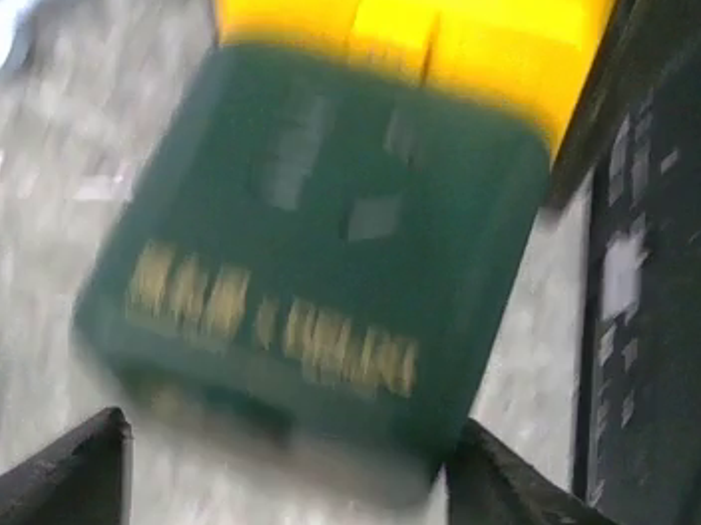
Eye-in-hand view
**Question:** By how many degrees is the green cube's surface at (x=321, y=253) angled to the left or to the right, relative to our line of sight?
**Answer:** 0°

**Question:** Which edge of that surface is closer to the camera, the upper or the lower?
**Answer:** the lower edge

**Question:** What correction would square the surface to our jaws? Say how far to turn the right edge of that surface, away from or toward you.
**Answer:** 0°

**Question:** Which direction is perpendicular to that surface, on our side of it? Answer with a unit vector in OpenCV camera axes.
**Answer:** x=0.03, y=-0.44, z=-0.90

